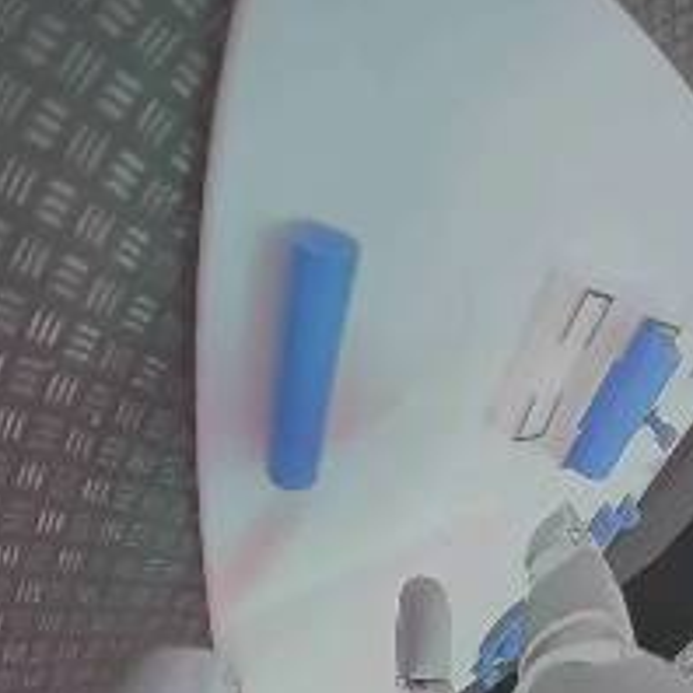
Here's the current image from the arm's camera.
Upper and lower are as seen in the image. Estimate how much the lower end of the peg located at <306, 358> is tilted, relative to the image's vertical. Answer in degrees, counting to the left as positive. 9
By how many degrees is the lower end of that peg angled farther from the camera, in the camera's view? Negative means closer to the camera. 31
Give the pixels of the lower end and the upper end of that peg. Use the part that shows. <289, 488> and <331, 225>
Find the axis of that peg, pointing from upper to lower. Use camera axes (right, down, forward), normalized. (-0.21, 0.86, 0.47)
